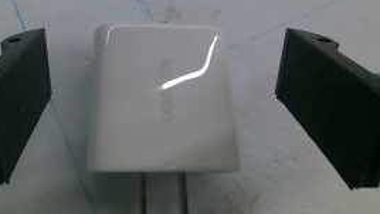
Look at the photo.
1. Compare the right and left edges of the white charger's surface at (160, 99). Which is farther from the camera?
right
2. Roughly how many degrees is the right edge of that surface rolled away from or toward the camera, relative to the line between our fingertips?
5° away
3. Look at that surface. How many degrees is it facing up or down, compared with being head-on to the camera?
16° up
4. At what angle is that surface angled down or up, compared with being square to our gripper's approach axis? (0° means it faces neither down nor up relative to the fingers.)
45° up
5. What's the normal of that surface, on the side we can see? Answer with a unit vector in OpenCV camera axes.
x=0.25, y=-0.25, z=-0.93
